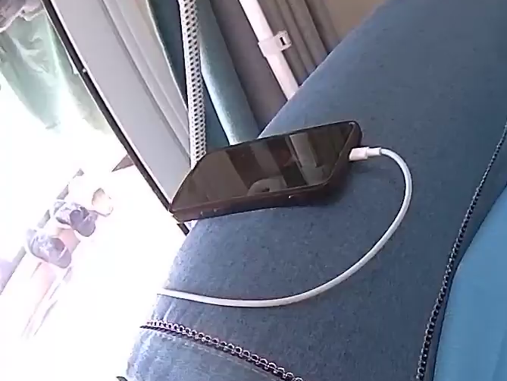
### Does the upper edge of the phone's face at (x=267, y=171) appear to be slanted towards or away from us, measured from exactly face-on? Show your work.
Normal (right, down, forward): x=-0.49, y=-0.71, z=-0.50
Result: Away.

